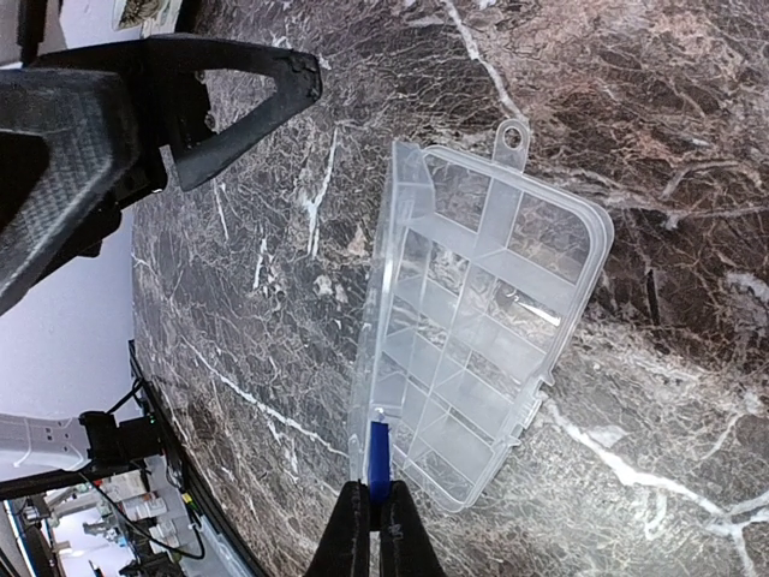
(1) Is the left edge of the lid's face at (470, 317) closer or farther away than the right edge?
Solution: farther away
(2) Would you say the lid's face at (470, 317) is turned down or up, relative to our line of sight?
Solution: down
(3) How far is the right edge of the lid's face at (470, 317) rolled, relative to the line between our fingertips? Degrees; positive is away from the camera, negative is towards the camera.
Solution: -45
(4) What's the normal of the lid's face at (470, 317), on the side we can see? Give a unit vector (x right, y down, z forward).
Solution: x=-0.69, y=0.10, z=-0.71
